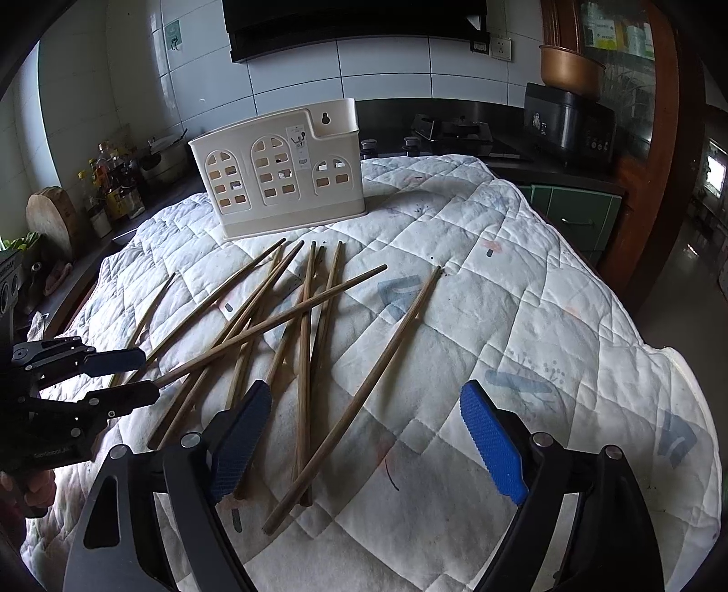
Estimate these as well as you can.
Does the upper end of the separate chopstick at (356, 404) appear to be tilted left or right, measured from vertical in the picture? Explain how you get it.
Ends: upper (439, 266); lower (265, 533)
Result: right

